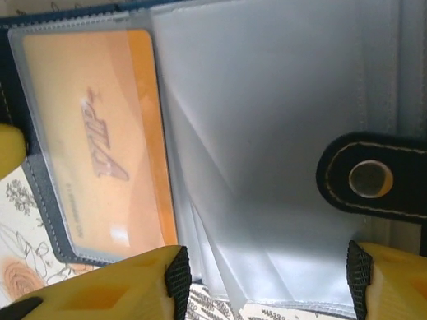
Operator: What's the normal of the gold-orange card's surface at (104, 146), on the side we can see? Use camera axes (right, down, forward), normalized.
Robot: x=-0.46, y=0.35, z=-0.82
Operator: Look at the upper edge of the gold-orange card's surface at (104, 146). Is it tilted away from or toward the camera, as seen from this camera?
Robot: Toward.
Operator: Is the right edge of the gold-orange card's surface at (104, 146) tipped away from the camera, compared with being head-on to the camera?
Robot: No.
